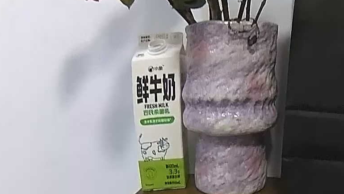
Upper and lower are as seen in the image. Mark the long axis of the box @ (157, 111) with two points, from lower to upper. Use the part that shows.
(165, 190) and (156, 33)

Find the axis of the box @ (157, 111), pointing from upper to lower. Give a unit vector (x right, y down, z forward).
[0.07, 0.99, 0.10]

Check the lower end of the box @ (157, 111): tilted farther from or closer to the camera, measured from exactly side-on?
farther from the camera

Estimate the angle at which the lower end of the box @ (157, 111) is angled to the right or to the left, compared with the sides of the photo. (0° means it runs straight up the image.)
3 degrees to the right

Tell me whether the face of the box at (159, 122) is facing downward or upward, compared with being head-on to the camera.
downward

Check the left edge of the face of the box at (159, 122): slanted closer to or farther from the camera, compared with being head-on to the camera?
farther from the camera

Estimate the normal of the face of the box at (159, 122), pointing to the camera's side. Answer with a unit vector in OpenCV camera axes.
[-0.16, 0.12, -0.98]

